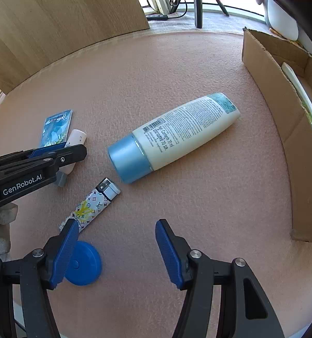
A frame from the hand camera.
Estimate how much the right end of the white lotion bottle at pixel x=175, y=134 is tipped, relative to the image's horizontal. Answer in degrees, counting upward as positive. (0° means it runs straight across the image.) 30
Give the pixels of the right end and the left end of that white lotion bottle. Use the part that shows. x=234, y=101 and x=115, y=169
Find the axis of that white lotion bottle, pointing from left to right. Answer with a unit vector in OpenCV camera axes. [0.86, -0.50, 0.06]
